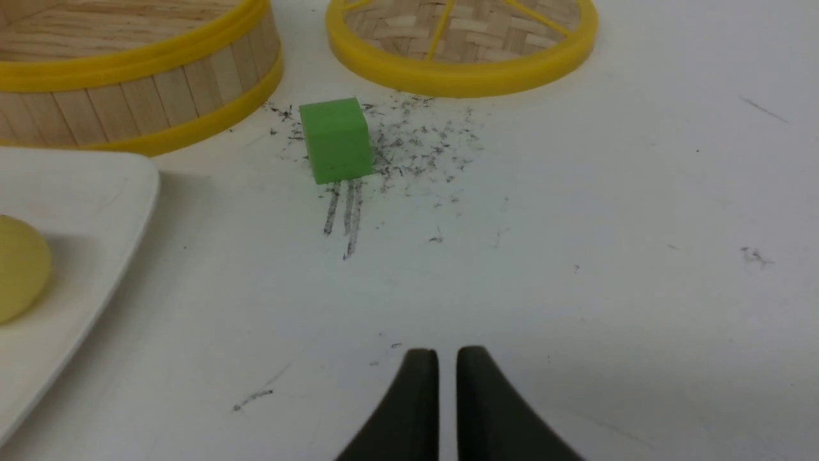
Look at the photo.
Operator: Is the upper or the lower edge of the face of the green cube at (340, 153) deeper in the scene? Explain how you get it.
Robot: Normal (right, down, forward): (0.26, 0.64, -0.73)
Result: lower
